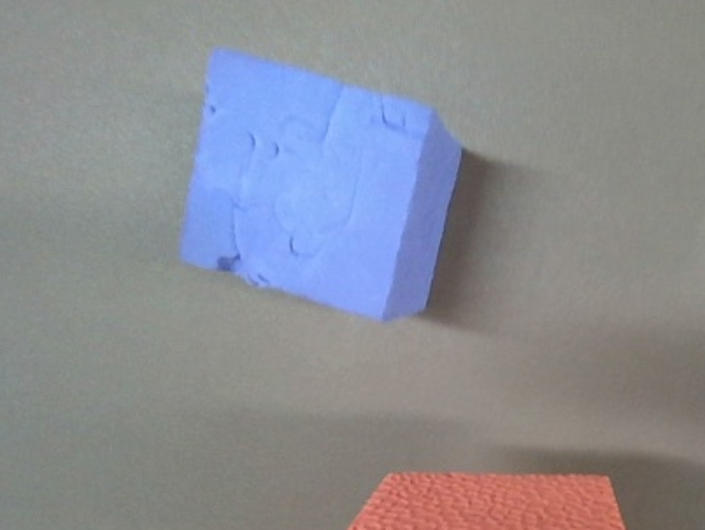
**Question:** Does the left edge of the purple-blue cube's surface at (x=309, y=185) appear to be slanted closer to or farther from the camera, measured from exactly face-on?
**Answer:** Farther

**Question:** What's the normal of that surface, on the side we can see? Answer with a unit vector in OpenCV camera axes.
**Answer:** (-0.29, -0.01, -0.96)

